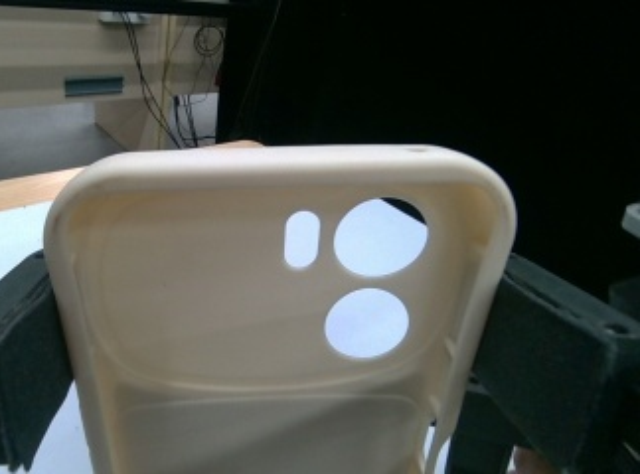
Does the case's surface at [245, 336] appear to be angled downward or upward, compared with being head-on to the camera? downward
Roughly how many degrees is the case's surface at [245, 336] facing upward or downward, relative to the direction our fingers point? 4° downward
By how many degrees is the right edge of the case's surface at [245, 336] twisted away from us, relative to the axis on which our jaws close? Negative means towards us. 2
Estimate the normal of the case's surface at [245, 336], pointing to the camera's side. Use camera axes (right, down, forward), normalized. x=0.25, y=0.36, z=-0.90
